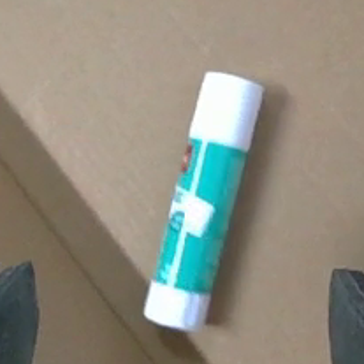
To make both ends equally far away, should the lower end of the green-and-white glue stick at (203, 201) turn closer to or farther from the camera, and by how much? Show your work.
Ends: lower (169, 327); upper (237, 77)
Axis, upper to lower (right, down, forward): x=-0.26, y=0.96, z=0.02
Result: Turn it closer to the camera by 2 degrees.

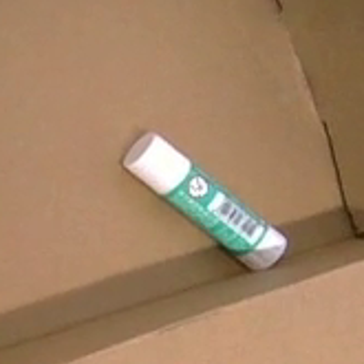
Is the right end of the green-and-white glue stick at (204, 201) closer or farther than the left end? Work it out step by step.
Ends: right (277, 260); left (134, 144)
Axis, left to right (right, down, forward): x=0.70, y=0.61, z=0.37
Result: Farther.

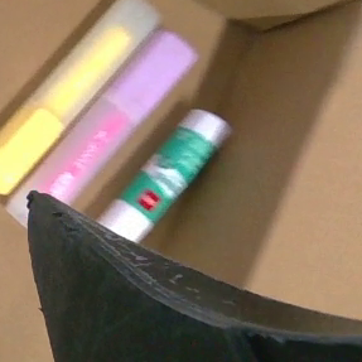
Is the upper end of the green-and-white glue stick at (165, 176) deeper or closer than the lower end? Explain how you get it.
Ends: upper (215, 114); lower (117, 235)
Axis, lower to upper (right, down, forward): x=0.57, y=-0.78, z=0.26
Result: Deeper.

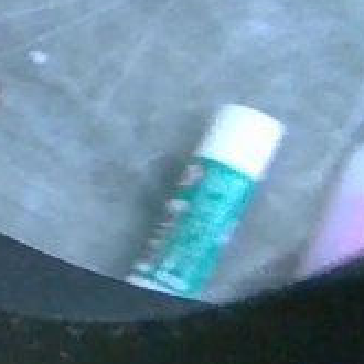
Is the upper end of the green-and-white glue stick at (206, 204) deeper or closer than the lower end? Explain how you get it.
Ends: upper (255, 110); lower (157, 296)
Axis, lower to upper (right, down, forward): x=0.43, y=-0.88, z=0.21
Result: Deeper.

